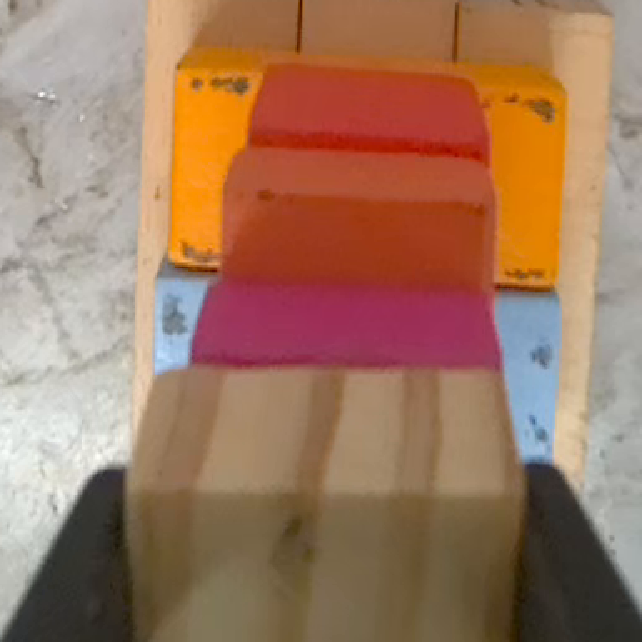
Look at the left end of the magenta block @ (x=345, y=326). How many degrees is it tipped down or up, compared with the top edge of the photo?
2° up
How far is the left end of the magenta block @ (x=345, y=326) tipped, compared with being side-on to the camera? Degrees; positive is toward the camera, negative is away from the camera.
0
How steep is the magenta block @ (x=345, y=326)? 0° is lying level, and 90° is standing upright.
1°
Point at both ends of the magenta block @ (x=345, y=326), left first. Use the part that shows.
(x=192, y=321) and (x=498, y=332)
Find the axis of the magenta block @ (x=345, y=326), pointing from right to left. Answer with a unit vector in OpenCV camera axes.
x=-1.00, y=-0.03, z=0.01
